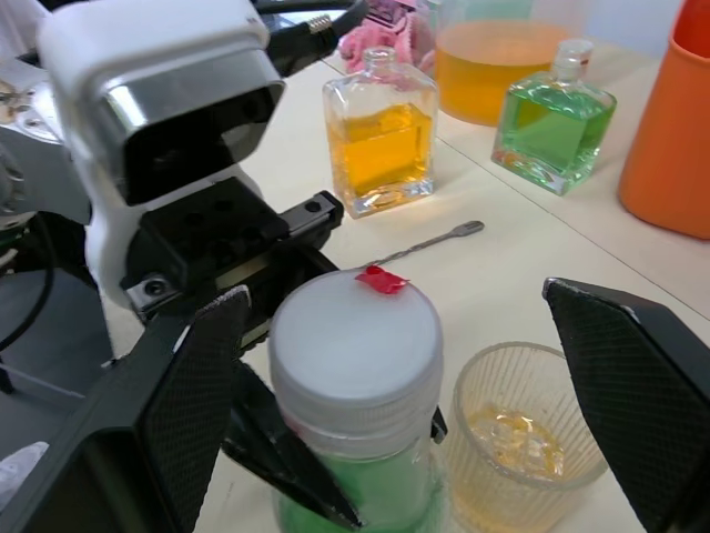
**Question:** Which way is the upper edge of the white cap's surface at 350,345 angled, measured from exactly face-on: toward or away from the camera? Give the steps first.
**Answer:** Normal (right, down, forward): (-0.06, -0.70, -0.71)
Result: away from the camera

